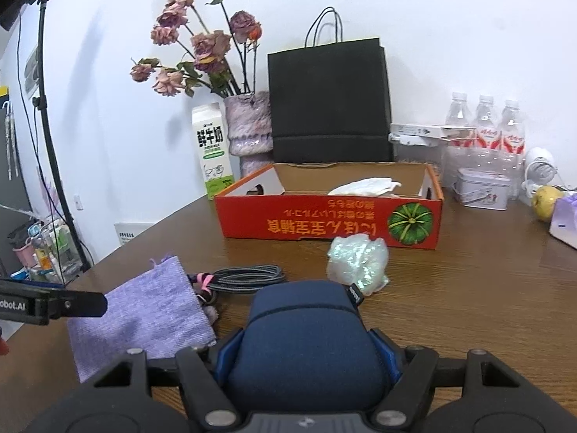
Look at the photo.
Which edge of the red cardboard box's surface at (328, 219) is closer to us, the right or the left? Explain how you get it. Normal (right, down, forward): x=-0.35, y=0.42, z=-0.84
Result: Right.
